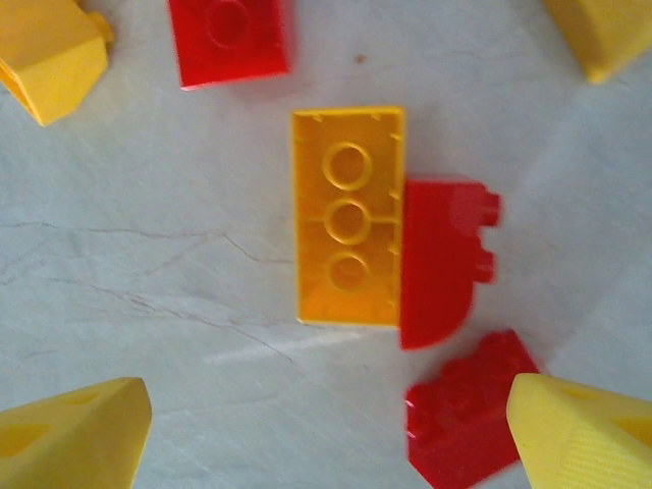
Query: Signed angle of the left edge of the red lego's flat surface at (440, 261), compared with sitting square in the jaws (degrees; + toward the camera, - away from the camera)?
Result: -9
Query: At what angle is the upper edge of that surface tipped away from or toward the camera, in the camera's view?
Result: 15° toward
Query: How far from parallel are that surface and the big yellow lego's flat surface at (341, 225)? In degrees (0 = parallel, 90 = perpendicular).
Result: 1°
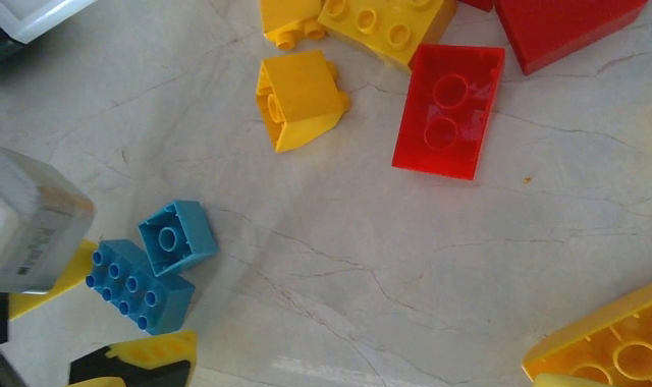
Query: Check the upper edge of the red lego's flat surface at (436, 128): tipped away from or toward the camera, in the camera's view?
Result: away
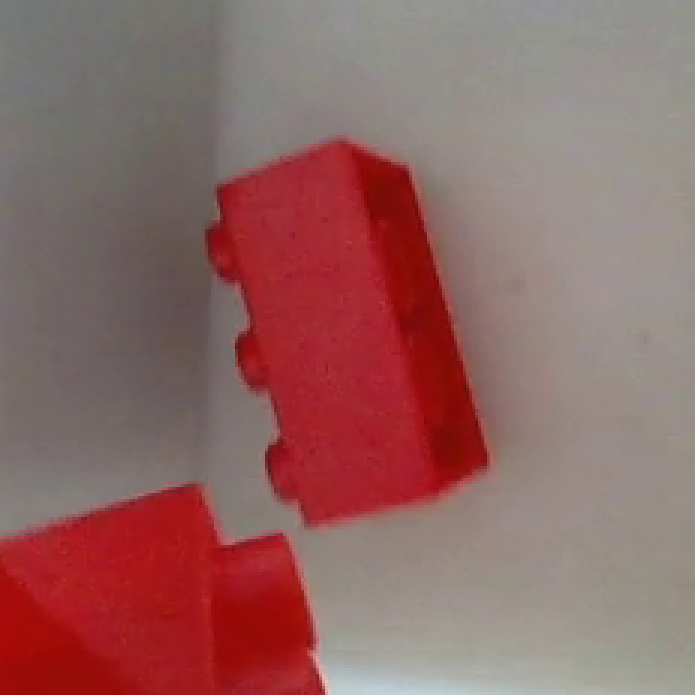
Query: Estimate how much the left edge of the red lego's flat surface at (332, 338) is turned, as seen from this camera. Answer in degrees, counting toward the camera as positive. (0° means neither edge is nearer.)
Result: -18
